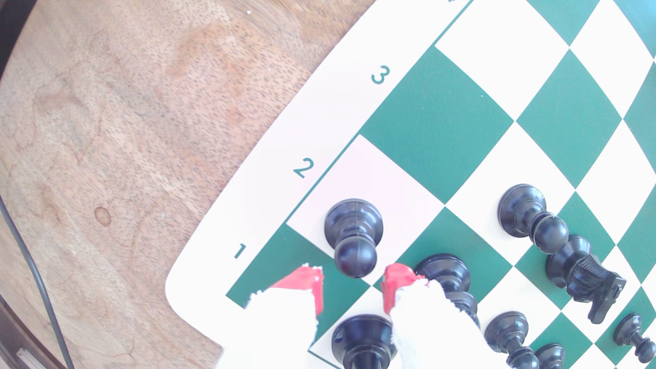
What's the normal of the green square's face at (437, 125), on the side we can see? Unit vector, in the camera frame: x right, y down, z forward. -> [-0.03, 0.25, -0.97]
